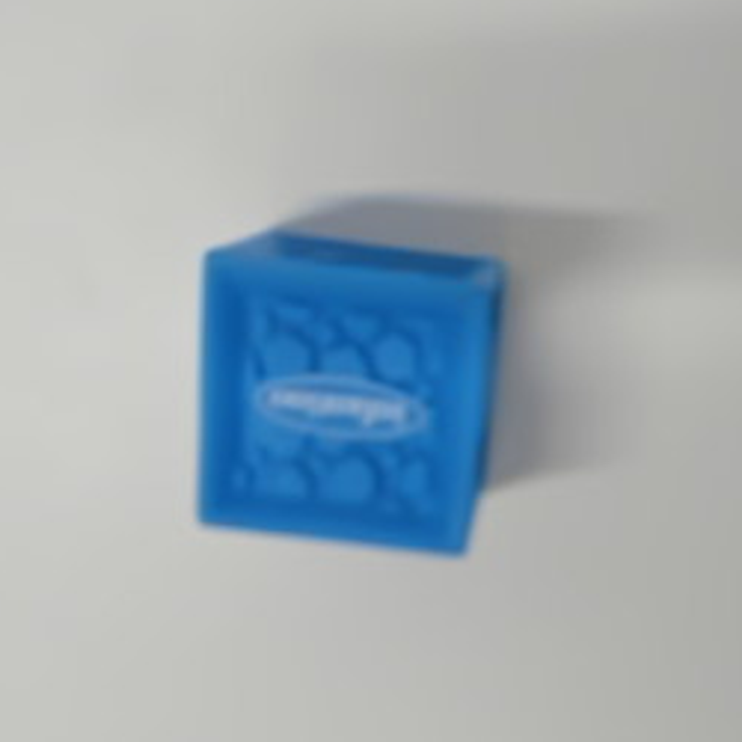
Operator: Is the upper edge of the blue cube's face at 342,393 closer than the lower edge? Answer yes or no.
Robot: yes
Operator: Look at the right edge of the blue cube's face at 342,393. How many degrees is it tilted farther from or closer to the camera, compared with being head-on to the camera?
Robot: closer by 8 degrees
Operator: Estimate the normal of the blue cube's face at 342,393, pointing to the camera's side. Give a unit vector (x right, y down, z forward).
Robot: (-0.11, 0.15, -0.98)
